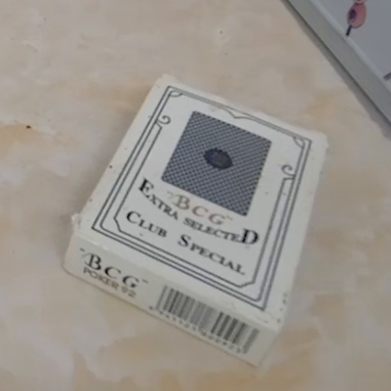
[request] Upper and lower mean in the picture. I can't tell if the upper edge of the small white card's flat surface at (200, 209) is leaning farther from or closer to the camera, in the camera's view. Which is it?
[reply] farther from the camera
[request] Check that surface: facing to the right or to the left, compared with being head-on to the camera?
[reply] to the right
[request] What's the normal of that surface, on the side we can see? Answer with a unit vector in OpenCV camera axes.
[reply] x=0.28, y=-0.69, z=-0.67
